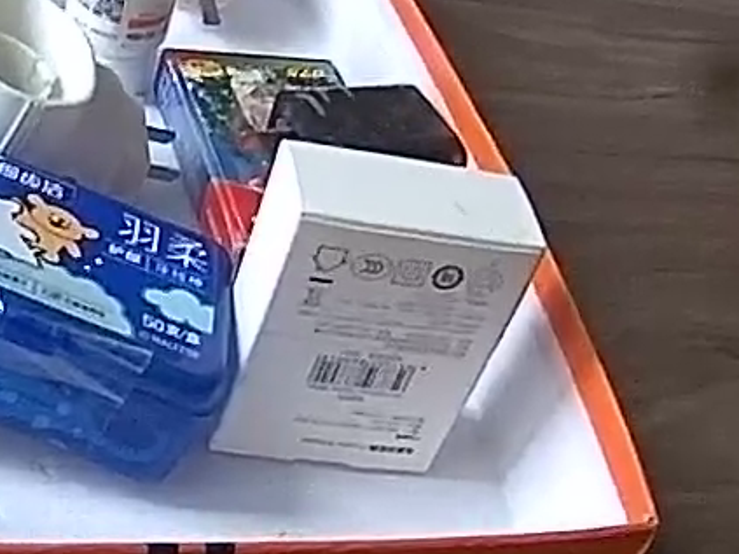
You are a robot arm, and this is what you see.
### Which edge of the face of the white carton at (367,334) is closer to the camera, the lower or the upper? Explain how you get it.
Normal (right, down, forward): (0.18, 0.67, -0.72)
Result: Upper

